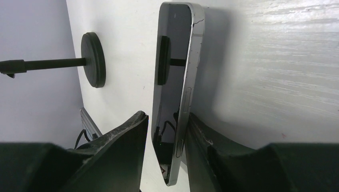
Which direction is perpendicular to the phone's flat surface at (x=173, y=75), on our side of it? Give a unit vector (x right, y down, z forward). (-0.75, 0.18, -0.64)
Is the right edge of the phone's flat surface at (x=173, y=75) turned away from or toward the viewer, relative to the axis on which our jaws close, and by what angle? 49° toward
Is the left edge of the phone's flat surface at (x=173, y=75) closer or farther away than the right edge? Farther away
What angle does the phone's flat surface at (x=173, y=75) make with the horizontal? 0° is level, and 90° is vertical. 5°
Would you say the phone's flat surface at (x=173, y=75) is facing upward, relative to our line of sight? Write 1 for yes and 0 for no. 0
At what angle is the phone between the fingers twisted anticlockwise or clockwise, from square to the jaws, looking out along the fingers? 5° clockwise
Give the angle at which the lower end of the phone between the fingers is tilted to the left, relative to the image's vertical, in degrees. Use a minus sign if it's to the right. 6
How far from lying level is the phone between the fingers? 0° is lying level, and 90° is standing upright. 2°
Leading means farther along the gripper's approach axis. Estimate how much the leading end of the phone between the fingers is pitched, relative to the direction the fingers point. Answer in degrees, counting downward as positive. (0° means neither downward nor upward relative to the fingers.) -61
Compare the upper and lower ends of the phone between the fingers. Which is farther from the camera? Lower
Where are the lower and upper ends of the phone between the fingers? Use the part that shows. (x=163, y=185) and (x=182, y=2)
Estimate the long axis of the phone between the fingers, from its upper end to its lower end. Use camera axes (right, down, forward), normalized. (-0.09, 0.93, 0.36)
